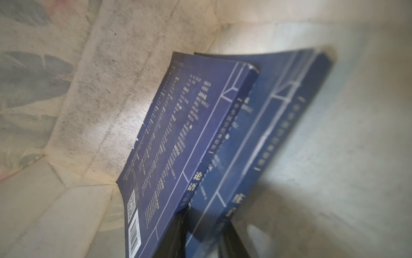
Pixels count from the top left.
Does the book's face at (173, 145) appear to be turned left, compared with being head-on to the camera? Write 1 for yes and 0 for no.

1

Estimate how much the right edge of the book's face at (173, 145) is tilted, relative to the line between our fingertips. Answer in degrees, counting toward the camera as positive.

45

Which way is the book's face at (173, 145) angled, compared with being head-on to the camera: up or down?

up

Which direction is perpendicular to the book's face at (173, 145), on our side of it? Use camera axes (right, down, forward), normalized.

(-0.69, -0.27, -0.67)

